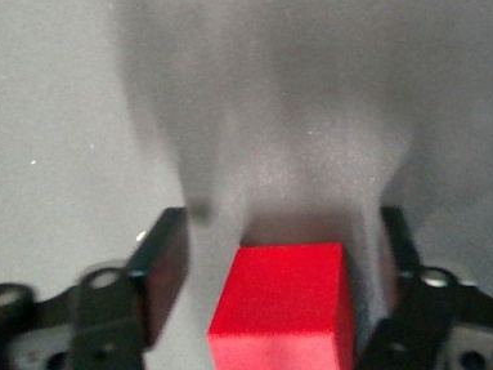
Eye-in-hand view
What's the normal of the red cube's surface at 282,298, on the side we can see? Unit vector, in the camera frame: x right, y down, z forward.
(-0.13, -0.89, -0.44)
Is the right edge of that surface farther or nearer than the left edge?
Nearer
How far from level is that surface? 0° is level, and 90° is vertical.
86 deg
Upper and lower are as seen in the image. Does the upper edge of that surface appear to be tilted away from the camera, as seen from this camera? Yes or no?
Yes
